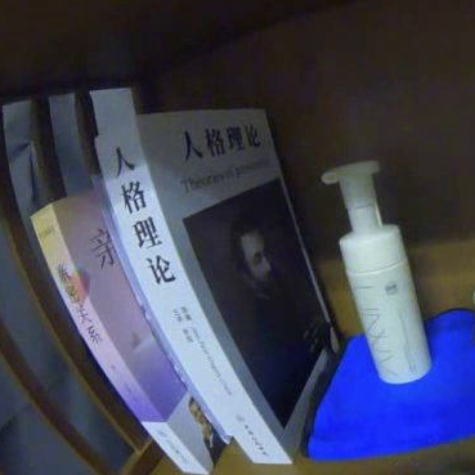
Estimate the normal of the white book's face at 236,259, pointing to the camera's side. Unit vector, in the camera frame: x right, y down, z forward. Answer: (0.82, -0.22, -0.54)
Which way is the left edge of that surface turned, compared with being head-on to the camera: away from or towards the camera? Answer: Towards
